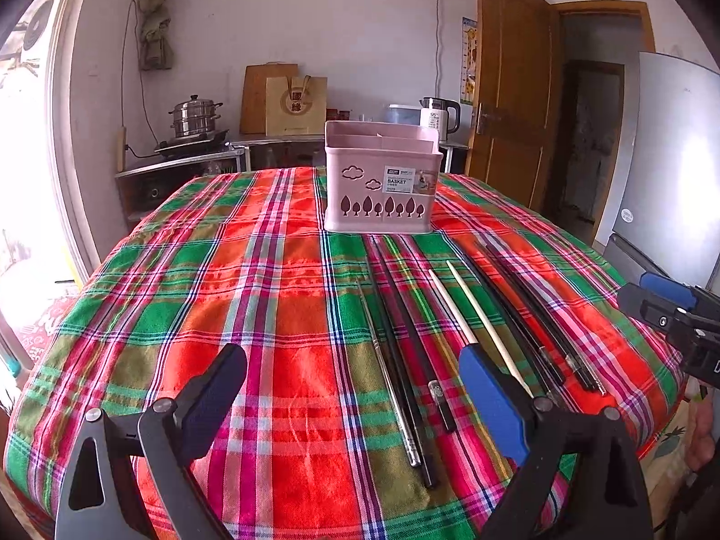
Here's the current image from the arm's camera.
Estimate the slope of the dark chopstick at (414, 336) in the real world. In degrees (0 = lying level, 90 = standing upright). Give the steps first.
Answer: Ends: lower (453, 432); upper (372, 240)
Axis, upper to lower (right, down, forward): [0.17, 0.54, -0.82]
Up: [0.06, -0.83, -0.55]
Result: 0 degrees
